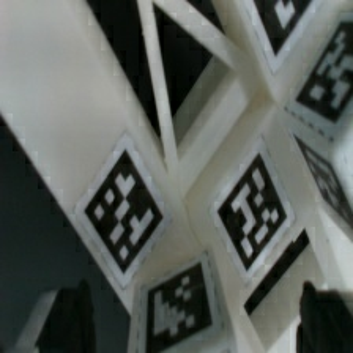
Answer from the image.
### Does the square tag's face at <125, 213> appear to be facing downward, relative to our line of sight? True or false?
True.

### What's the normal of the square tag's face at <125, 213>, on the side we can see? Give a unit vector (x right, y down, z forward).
(0.06, 0.27, -0.96)

